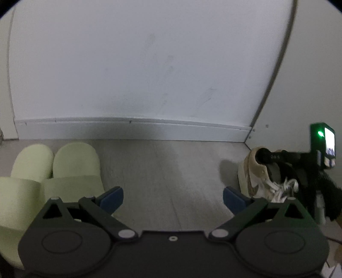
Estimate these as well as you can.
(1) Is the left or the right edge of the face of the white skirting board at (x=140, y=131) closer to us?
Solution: the left edge
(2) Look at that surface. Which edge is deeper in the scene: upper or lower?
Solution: the lower edge
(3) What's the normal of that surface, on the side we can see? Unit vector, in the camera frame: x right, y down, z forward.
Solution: x=0.28, y=0.54, z=-0.80
